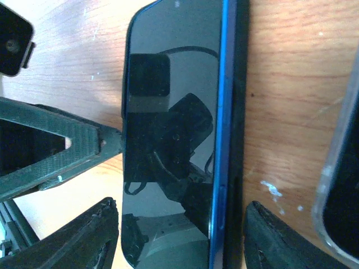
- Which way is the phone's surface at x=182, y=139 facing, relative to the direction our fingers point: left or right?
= left
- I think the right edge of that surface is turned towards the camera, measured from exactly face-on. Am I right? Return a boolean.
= true
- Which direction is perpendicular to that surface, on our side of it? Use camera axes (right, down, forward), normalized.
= x=-0.60, y=-0.01, z=-0.80
